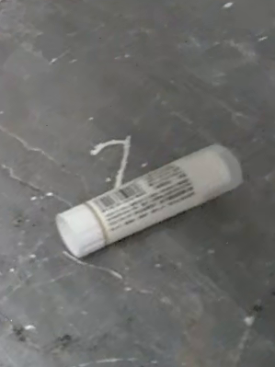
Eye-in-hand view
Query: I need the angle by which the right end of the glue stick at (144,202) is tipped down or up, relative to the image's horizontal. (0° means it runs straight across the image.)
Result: up by 26 degrees
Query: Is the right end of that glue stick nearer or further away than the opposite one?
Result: further away
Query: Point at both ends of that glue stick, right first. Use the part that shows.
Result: (236,158) and (62,241)
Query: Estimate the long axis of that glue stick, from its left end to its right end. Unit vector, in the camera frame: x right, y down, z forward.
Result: [0.83, -0.43, 0.36]
